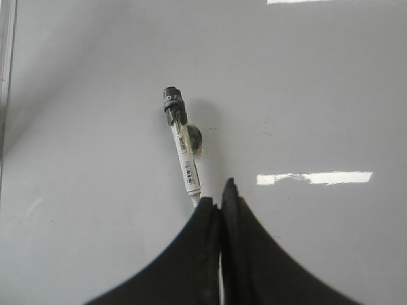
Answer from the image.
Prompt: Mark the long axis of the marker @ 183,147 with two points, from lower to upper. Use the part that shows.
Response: 197,206 and 170,87

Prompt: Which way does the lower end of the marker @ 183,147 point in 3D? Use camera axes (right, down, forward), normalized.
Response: x=0.22, y=0.97, z=-0.05

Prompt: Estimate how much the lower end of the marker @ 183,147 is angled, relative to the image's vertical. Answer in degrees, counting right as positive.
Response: 13

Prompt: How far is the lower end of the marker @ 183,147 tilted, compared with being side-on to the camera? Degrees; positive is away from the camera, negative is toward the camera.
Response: -5

